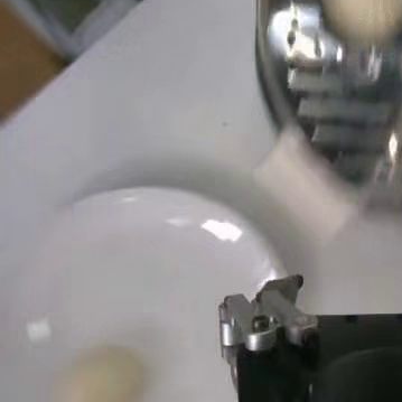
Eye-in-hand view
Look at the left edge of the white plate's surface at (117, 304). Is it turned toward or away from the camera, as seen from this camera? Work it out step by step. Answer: Normal (right, down, forward): (-0.16, 0.07, -0.99)
Result: Away.
